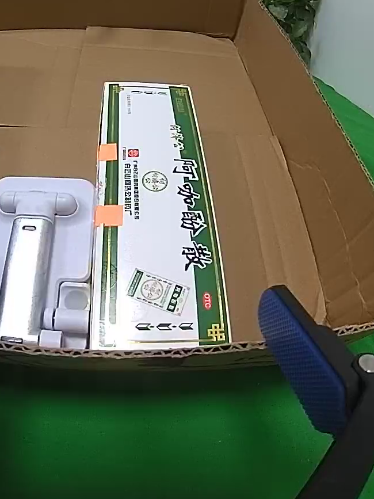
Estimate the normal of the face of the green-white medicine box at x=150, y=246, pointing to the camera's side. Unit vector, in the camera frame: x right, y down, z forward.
(0.16, -0.47, -0.87)
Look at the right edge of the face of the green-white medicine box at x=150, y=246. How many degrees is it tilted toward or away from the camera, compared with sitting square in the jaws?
toward the camera by 1°
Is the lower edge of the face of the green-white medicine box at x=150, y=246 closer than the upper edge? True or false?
true
